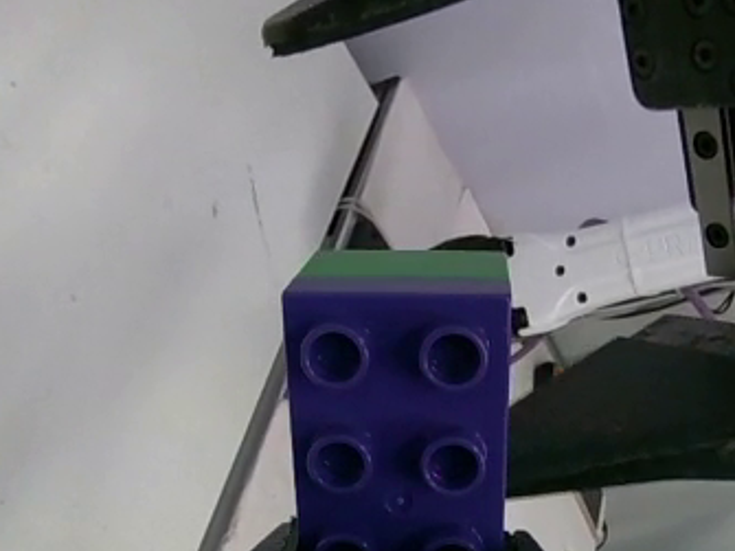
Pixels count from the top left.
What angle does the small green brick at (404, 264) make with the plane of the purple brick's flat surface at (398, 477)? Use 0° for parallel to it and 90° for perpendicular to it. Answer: 3°
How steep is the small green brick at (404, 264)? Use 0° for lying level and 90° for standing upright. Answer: 65°
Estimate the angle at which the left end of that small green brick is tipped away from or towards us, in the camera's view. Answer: Away from us by 6°
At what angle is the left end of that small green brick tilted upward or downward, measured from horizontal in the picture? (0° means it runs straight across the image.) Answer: Upward by 1°
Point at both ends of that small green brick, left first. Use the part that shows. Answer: (299, 263) and (508, 266)
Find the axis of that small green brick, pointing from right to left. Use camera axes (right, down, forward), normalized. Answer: (-0.99, -0.01, 0.14)
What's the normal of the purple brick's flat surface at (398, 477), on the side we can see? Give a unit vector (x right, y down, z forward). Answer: (-0.09, 0.18, -0.98)
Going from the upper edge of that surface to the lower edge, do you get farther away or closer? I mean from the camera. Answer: Farther away
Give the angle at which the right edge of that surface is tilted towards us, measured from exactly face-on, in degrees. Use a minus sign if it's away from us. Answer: 3
